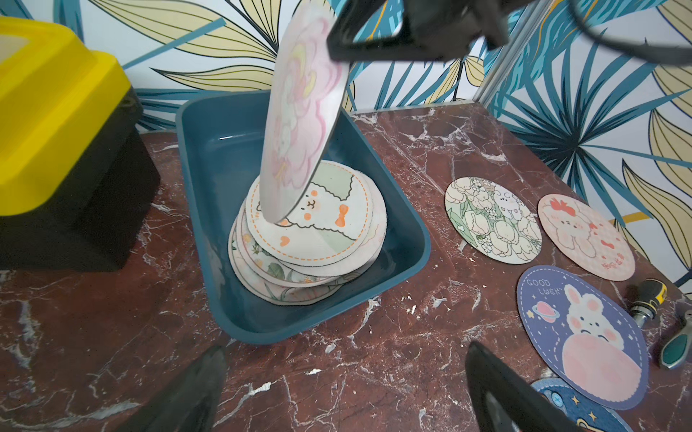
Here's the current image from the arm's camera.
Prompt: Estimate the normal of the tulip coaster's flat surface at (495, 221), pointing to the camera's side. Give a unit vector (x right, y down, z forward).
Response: x=0.19, y=-0.57, z=-0.80

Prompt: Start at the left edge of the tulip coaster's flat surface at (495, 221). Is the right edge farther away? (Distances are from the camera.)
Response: Yes.

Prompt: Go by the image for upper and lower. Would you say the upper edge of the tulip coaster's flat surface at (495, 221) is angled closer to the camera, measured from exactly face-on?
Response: No.

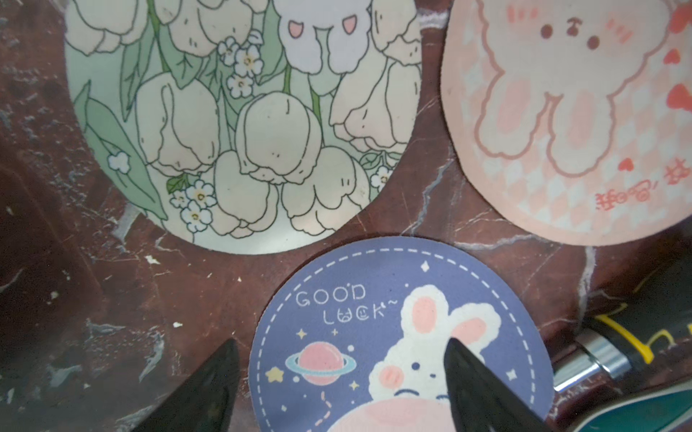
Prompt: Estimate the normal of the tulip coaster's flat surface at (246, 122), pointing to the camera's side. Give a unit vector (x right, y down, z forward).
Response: x=0.02, y=0.18, z=-0.98

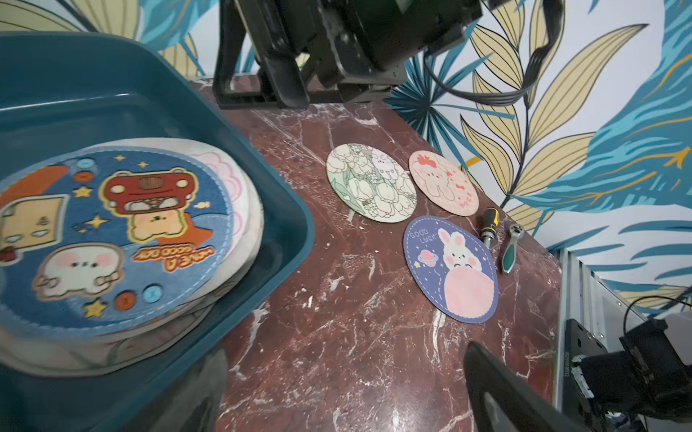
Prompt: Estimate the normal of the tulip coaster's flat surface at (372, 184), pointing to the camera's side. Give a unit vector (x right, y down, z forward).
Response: x=0.38, y=-0.57, z=-0.73

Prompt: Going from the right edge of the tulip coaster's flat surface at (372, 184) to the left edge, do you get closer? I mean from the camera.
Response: Yes.

